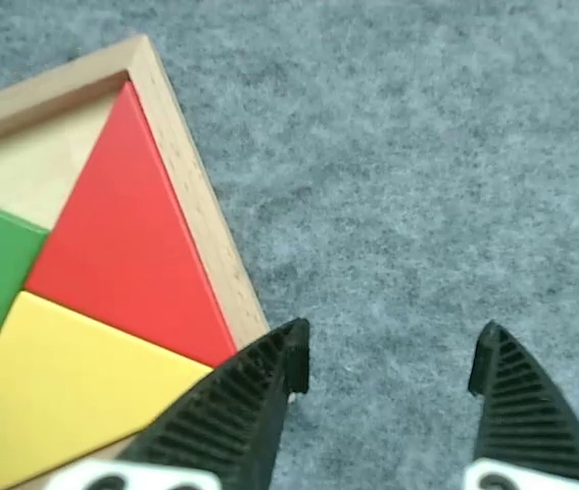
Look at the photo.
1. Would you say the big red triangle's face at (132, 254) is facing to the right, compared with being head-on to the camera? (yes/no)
no
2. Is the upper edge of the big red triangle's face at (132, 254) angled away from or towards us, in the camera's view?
away
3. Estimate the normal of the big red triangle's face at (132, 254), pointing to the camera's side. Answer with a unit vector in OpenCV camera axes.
(-0.10, -0.16, -0.98)
